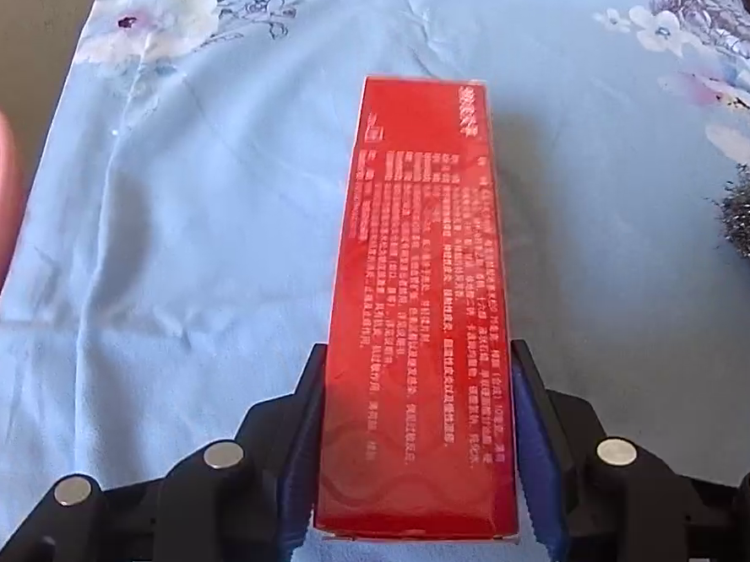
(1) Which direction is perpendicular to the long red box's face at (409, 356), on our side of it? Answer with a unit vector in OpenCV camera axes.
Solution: [0.01, -0.52, -0.85]
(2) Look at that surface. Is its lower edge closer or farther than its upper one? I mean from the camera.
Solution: Closer.
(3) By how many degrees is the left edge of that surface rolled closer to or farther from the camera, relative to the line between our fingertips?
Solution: Closer to the camera by 4°.
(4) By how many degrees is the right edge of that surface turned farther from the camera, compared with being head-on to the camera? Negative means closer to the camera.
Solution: 4
